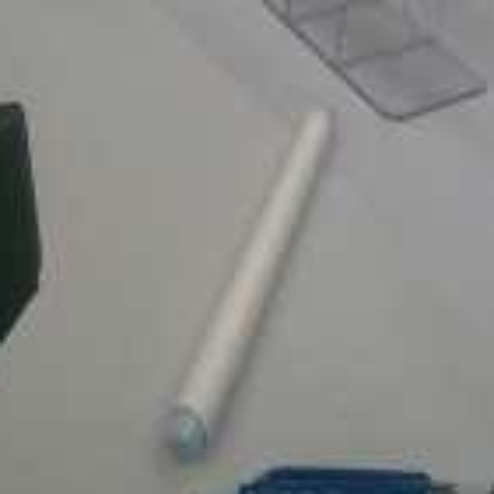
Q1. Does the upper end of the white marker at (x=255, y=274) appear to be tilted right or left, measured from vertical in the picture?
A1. right

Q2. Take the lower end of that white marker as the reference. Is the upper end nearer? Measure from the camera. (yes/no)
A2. no

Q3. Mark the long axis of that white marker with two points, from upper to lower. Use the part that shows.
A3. (x=326, y=109) and (x=177, y=457)

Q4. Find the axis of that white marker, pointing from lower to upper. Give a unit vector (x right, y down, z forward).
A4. x=0.32, y=-0.70, z=0.64

